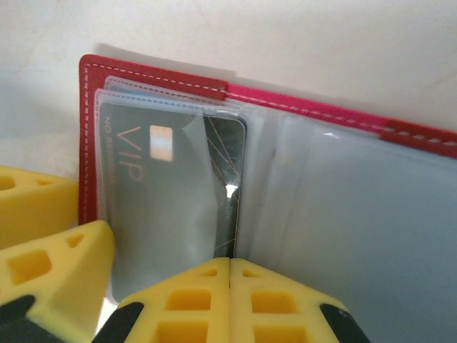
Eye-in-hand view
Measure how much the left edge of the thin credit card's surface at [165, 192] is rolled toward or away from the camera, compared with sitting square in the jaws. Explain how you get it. Normal (right, down, forward): x=-0.37, y=0.22, z=-0.90
Line between the fingertips: x=1.00, y=0.01, z=0.00
Result: 21 deg away from the camera
